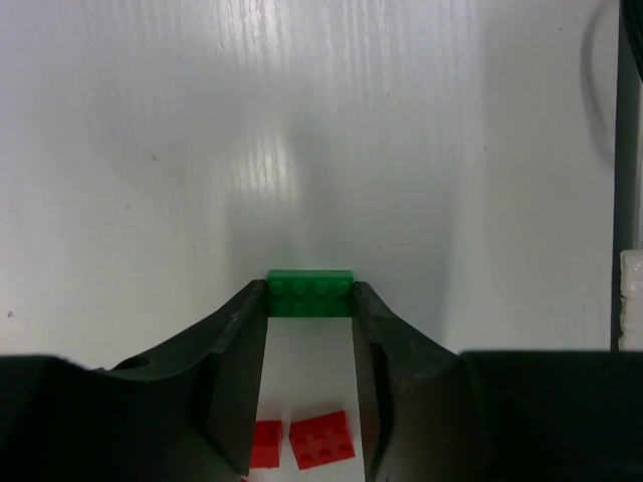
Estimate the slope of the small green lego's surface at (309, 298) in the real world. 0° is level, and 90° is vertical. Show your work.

Normal (right, down, forward): (0.03, 0.11, -0.99)
Up: (0.02, 0.19, -0.98)
Result: 5 degrees

